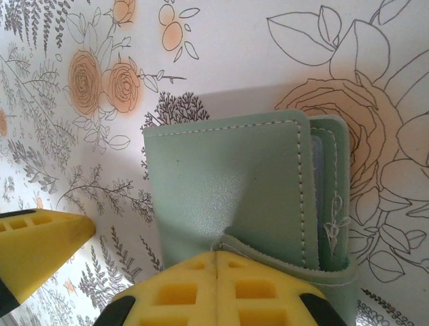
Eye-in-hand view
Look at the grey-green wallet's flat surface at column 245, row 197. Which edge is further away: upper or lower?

the lower edge

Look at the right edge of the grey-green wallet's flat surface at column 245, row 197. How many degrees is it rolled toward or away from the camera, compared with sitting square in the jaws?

37 degrees toward the camera

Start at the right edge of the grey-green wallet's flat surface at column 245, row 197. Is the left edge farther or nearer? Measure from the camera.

farther

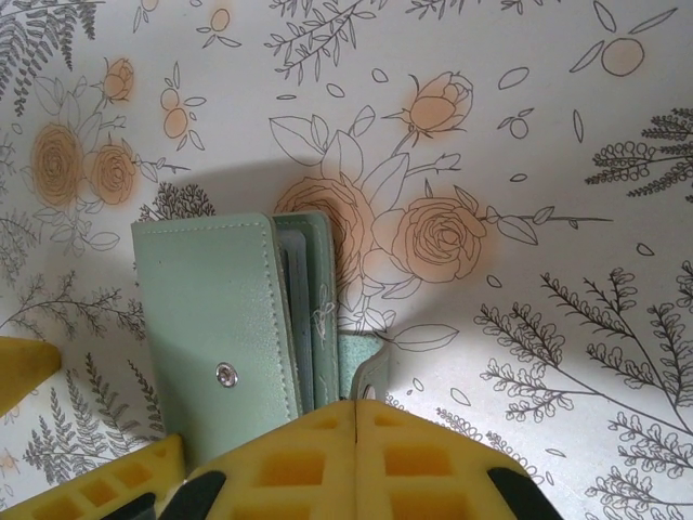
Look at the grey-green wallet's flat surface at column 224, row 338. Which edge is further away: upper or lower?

the lower edge

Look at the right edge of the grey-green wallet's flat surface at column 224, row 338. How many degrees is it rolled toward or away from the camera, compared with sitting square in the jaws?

31 degrees toward the camera

